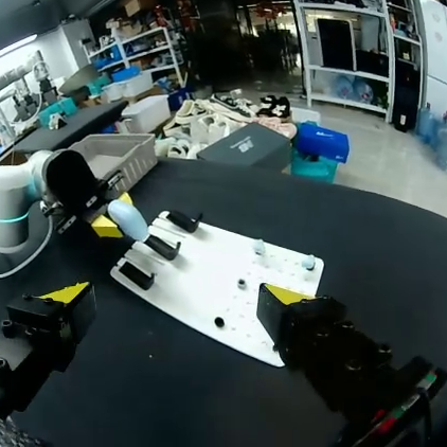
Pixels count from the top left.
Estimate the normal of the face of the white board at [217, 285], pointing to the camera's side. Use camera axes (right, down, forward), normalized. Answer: [-0.12, -0.66, -0.74]
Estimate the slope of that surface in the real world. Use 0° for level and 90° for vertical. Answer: 0 degrees
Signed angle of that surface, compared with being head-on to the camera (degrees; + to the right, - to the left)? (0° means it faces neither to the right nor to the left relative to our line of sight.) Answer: -8
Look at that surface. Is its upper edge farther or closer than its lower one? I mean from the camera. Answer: farther
